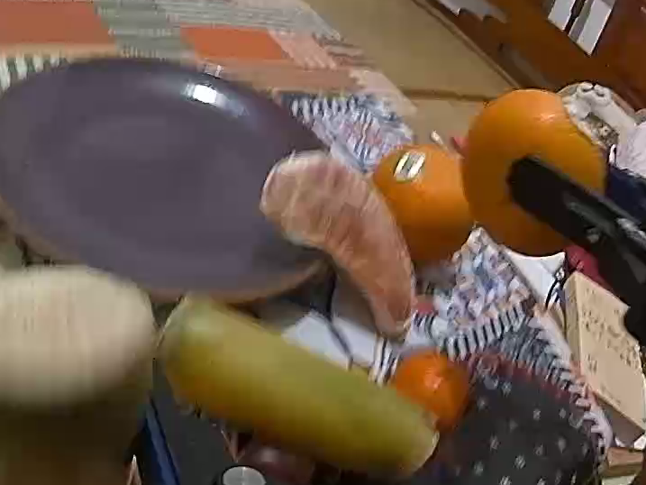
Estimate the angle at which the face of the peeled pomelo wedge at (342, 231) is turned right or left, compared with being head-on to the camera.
Right by 31 degrees.
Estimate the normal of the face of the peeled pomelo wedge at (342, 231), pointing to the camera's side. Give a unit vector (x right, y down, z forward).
x=0.48, y=0.01, z=-0.88
